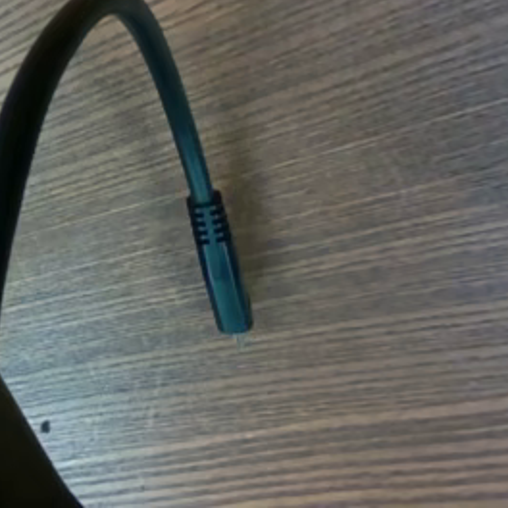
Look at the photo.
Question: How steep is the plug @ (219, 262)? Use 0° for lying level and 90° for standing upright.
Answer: 3°

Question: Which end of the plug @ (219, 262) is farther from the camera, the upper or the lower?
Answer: the lower end

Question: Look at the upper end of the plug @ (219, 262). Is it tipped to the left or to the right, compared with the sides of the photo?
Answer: to the left

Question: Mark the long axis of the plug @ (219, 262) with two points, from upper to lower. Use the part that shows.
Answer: (205, 193) and (234, 334)

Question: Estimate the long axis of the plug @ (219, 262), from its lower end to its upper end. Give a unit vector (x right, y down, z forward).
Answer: [-0.13, -0.87, -0.47]

